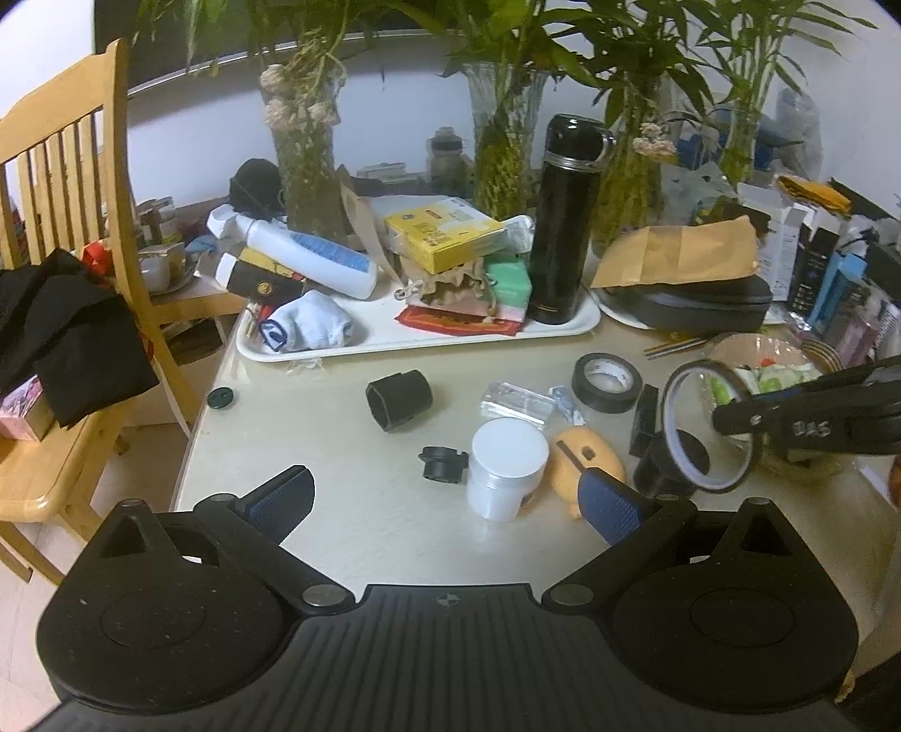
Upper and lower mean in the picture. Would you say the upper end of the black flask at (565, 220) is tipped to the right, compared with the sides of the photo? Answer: Yes.
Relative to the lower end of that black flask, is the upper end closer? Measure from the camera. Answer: Yes.
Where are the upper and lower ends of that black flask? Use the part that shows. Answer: (580, 116) and (545, 324)
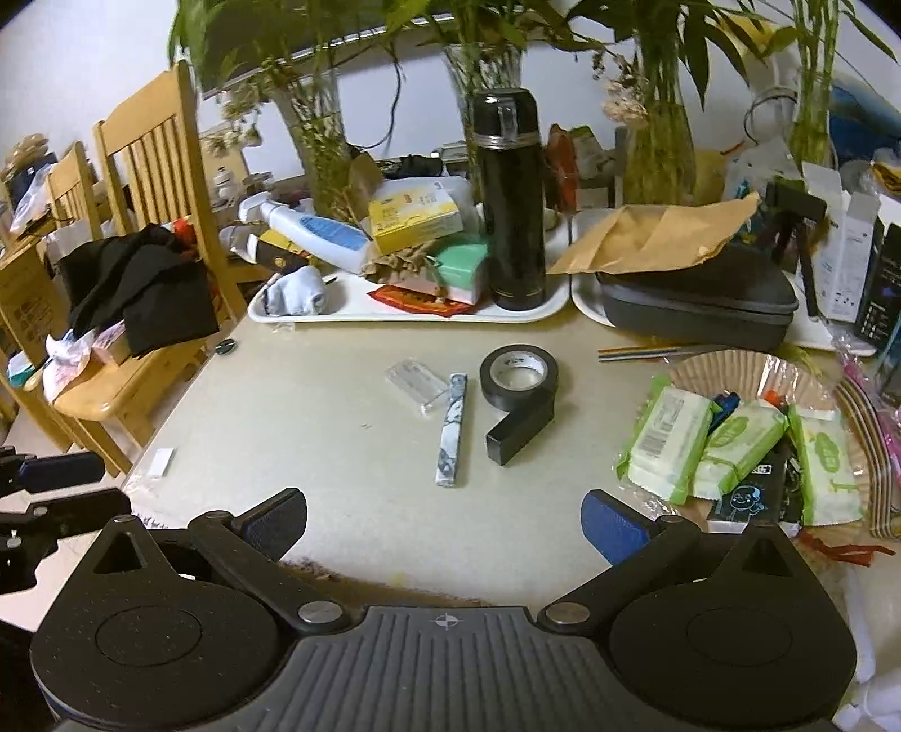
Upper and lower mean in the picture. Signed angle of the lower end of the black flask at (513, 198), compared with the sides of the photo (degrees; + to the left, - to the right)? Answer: -4
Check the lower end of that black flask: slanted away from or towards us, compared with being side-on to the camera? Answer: Away.
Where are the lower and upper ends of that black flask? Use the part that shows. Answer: (519, 310) and (503, 88)
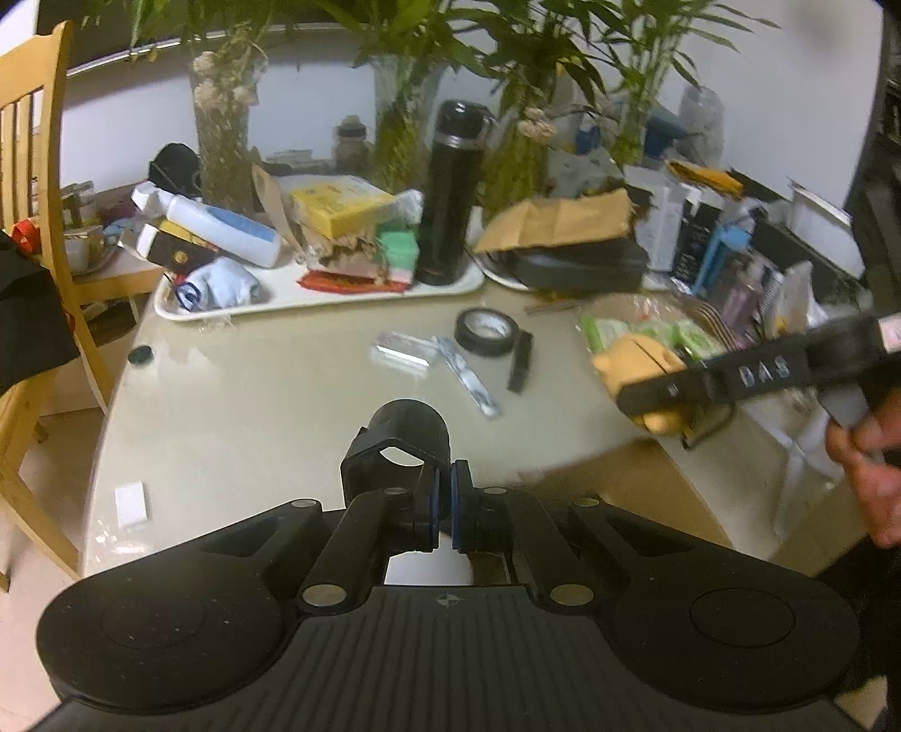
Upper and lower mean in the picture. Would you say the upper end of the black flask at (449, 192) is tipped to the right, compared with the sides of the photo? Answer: Yes.
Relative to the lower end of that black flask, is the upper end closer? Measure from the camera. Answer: Yes.
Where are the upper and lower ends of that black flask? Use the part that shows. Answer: (464, 101) and (436, 285)
